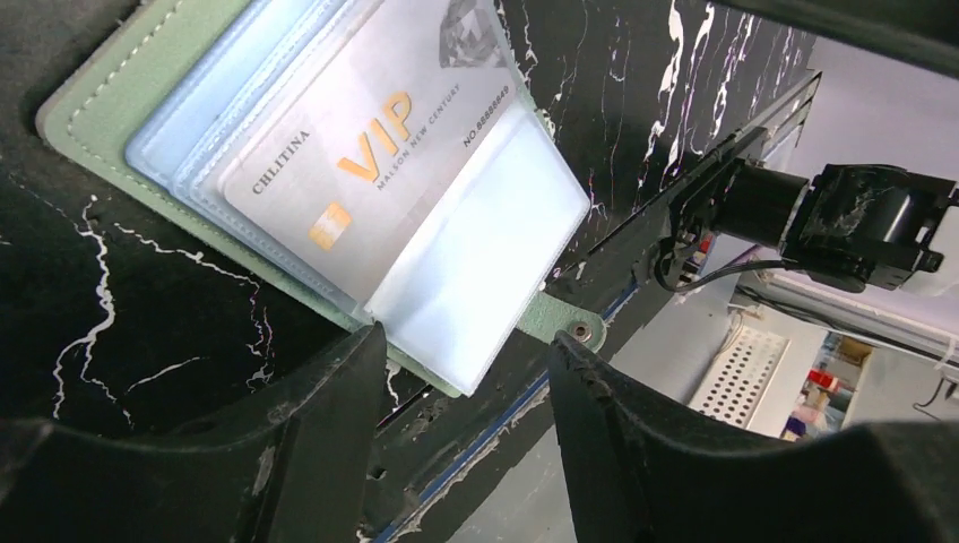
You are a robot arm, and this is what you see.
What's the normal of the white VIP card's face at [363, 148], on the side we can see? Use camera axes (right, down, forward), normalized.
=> [0.75, 0.35, -0.56]
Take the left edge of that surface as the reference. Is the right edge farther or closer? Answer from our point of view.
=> farther
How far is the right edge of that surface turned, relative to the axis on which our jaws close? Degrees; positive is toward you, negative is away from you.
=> -48
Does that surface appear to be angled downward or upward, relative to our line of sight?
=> downward
